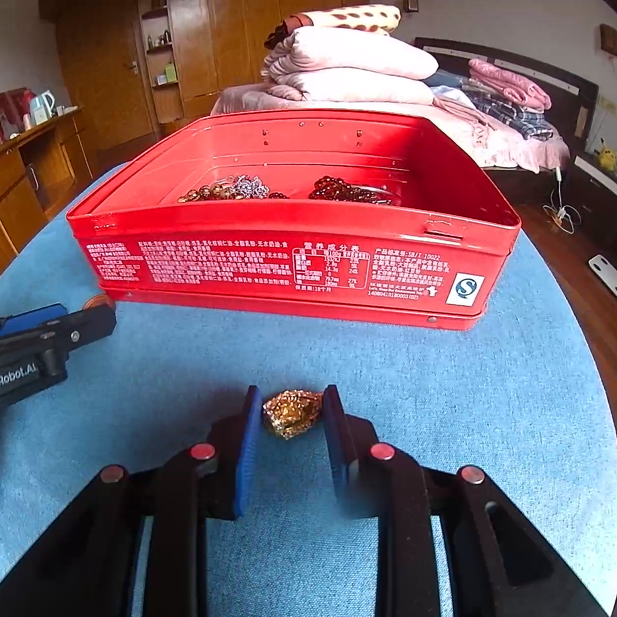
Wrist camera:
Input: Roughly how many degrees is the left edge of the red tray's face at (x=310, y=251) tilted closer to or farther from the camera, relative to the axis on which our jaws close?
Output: 10° farther
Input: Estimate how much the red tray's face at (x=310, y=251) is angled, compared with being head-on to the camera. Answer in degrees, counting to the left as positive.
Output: 9
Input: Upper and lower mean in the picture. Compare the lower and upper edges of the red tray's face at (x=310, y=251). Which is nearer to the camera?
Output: upper
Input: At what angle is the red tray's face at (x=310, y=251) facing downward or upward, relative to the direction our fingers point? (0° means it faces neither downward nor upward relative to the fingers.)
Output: 35° down
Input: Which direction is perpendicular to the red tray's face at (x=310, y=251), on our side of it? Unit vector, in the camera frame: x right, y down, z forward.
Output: [-0.13, 0.72, -0.68]
